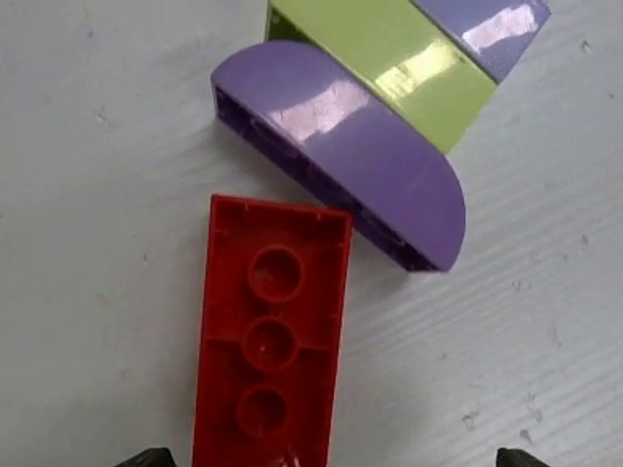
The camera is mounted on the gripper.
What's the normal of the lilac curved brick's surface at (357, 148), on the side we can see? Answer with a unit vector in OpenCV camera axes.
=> (0.11, -0.05, -0.99)
